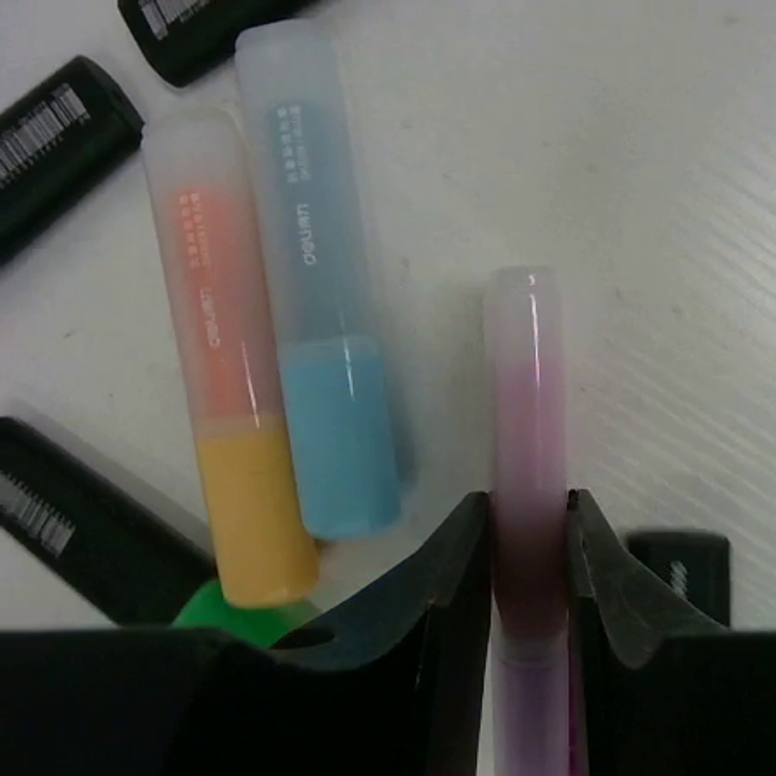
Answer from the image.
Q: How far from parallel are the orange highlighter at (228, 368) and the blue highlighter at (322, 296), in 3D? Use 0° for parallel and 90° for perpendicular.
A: 3 degrees.
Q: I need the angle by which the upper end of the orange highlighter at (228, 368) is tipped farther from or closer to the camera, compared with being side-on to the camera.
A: Farther by 6 degrees.
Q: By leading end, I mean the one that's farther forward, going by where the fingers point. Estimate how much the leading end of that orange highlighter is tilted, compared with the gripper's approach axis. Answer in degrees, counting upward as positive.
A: 42
